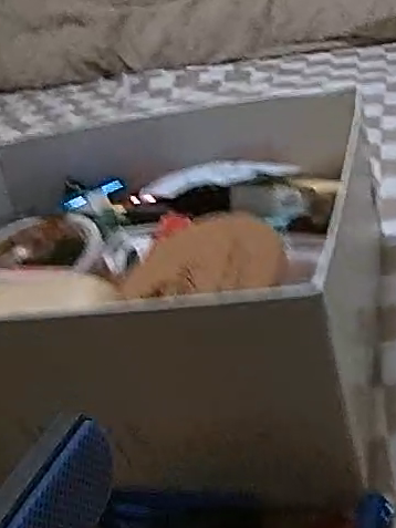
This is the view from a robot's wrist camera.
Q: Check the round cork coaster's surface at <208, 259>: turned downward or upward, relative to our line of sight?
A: up
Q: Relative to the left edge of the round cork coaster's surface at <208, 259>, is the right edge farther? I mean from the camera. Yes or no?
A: no
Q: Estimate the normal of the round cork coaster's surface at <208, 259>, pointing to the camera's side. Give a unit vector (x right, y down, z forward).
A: [-0.55, -0.61, -0.57]
